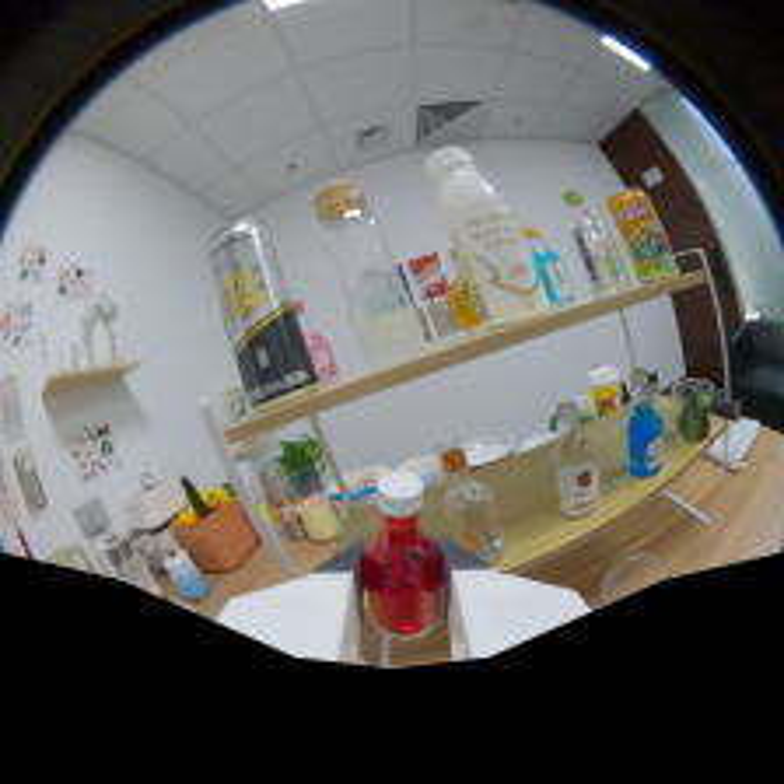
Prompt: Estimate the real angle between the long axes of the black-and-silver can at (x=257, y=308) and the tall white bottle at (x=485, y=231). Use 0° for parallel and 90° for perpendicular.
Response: 5 degrees

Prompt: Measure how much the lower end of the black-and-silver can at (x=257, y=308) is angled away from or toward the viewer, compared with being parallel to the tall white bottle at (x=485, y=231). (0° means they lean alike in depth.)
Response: away by 5 degrees

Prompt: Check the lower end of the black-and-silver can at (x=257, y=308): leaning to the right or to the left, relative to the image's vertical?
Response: right

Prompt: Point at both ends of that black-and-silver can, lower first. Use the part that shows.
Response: (x=285, y=395) and (x=237, y=221)

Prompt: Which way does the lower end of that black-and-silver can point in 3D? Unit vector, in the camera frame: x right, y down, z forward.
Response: (0.32, 0.94, 0.11)

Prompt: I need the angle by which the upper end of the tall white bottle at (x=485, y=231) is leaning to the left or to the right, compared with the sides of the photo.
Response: left by 28 degrees

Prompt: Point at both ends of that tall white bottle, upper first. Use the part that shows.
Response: (x=437, y=151) and (x=525, y=318)

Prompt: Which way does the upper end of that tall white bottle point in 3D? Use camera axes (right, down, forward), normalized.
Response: (-0.35, -0.93, -0.03)

